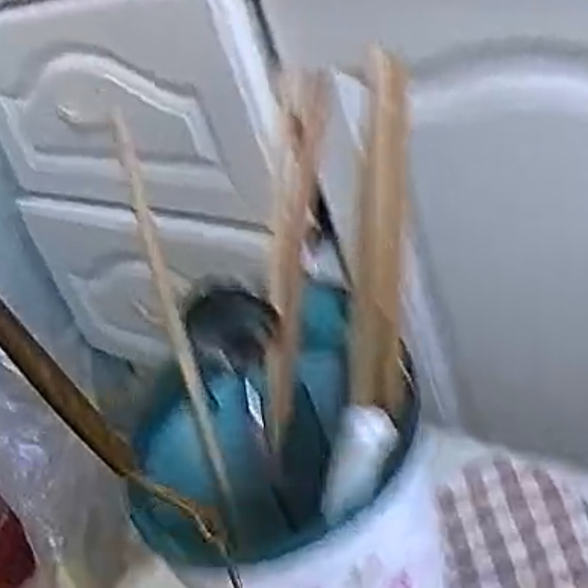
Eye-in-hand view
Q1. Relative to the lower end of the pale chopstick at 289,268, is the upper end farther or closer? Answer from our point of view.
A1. Closer.

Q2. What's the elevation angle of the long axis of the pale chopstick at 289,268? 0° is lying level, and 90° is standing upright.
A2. 59 deg.

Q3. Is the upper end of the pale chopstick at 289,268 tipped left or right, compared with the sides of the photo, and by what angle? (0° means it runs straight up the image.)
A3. Right by 5 deg.

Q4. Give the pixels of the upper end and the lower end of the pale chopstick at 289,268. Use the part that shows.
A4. 311,69 and 277,469

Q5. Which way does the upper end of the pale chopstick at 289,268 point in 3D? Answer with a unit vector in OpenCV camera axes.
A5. (0.07, -0.98, -0.19)

